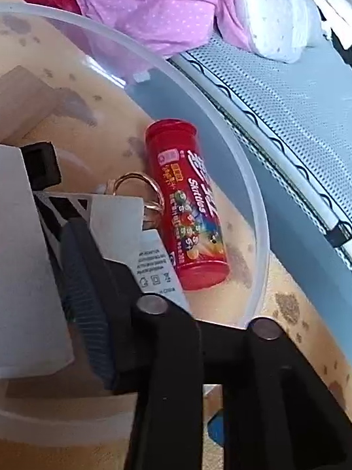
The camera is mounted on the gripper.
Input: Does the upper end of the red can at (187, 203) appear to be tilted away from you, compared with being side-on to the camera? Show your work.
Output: Ends: upper (165, 118); lower (203, 288)
Axis, lower to upper (right, down, forward): [-0.18, -0.89, 0.42]
Result: yep
